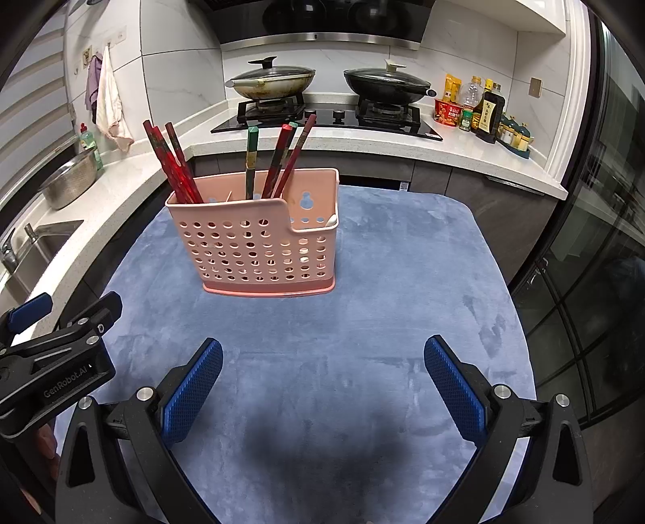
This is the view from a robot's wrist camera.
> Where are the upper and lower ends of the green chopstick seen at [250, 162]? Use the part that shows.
[253, 126] and [249, 199]
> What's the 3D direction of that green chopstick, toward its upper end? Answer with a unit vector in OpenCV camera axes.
(0.26, -0.40, -0.88)
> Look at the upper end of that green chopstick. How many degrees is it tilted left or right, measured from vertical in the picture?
4° right
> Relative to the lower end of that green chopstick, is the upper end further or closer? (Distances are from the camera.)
closer
